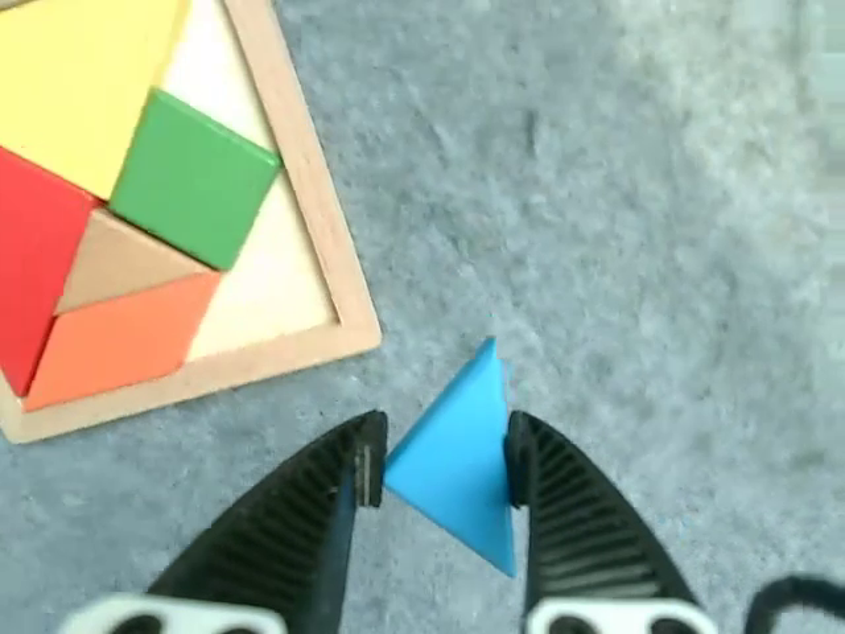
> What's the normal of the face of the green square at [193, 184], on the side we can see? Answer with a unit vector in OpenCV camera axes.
[0.03, 0.31, -0.95]
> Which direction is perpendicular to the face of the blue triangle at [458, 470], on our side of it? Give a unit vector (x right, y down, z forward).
[0.06, -0.13, -0.99]
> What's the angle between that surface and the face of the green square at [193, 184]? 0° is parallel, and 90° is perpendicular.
25 degrees.
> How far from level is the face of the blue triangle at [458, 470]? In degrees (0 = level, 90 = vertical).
24 degrees.
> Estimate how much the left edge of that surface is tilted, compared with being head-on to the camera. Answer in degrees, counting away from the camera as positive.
-7
